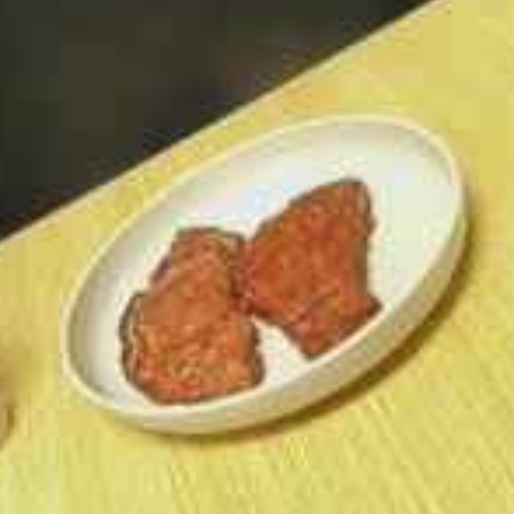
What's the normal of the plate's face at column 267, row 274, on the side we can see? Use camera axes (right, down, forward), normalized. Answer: (-0.45, -0.72, -0.53)
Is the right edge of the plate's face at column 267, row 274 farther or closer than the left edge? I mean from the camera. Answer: Closer.
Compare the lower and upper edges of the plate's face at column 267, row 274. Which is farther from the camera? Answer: The upper edge.
